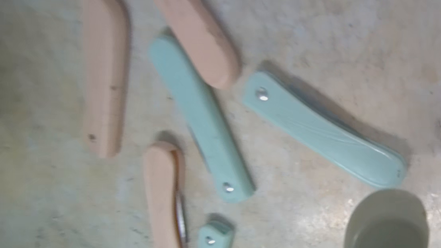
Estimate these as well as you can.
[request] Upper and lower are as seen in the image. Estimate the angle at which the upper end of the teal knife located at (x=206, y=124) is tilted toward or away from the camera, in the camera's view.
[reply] away by 6°
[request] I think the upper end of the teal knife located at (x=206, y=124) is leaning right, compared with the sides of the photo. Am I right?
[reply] no
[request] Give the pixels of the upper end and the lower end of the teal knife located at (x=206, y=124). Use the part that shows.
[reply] (x=163, y=35) and (x=242, y=200)
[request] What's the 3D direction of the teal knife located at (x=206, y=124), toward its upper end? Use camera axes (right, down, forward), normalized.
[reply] [-0.38, -0.92, 0.08]
